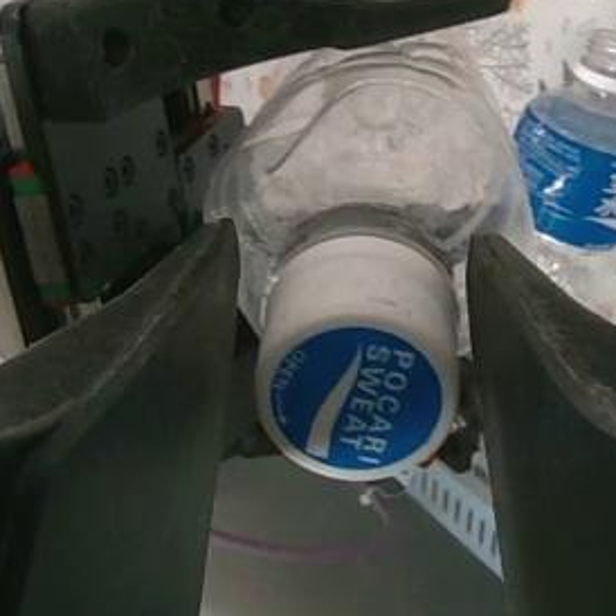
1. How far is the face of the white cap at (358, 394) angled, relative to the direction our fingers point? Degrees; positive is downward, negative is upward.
-33
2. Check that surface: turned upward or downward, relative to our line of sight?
down
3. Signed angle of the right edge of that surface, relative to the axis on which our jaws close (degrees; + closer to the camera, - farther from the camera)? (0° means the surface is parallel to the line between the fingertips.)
3
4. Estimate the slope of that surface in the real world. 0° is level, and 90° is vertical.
52 degrees
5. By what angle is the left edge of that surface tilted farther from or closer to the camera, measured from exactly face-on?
farther by 4 degrees
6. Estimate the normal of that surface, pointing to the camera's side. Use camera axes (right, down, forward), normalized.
[-0.11, 0.47, -0.88]
